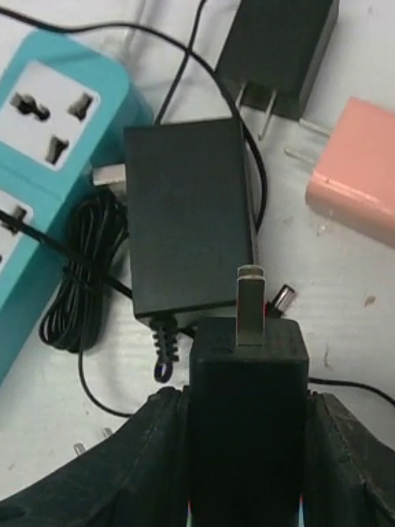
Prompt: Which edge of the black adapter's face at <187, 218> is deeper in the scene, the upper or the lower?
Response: The upper edge.

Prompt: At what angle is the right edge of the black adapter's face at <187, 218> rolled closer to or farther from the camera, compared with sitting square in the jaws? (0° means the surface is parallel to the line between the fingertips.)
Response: Closer to the camera by 4 deg.

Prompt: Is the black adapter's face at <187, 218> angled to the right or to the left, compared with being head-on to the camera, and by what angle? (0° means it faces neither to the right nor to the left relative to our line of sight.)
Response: To the left by 11 deg.

